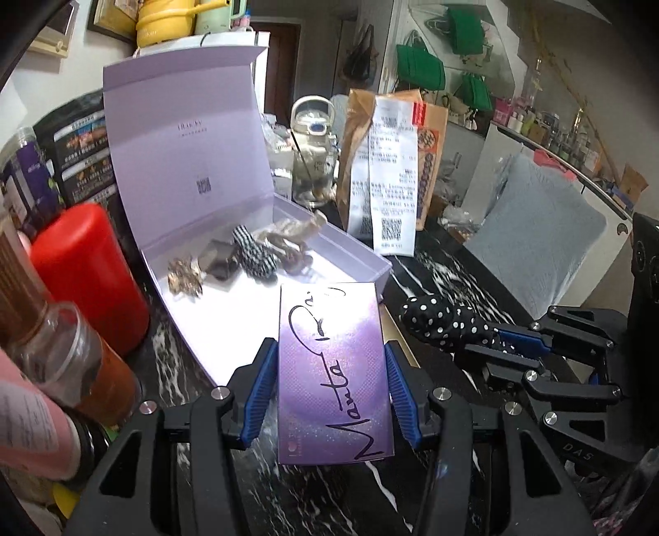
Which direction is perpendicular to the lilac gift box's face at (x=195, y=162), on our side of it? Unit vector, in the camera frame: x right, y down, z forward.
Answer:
x=0.72, y=0.22, z=-0.66
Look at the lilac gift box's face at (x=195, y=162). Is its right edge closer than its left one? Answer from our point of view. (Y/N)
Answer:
N
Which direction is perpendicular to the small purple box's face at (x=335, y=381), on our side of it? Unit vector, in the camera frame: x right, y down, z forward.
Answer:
x=0.06, y=-0.56, z=-0.83
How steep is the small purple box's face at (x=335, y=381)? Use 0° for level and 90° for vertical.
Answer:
14 degrees
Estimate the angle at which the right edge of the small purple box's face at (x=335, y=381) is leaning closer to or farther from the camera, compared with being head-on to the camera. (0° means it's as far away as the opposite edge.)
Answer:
5 degrees farther from the camera
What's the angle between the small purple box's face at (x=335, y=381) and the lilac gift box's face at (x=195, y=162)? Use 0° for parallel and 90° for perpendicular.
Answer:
62 degrees
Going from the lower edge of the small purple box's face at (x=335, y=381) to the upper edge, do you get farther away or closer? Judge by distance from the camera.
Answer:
farther away
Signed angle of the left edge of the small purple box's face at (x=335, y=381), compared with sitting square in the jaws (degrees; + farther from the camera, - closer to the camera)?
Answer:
-2
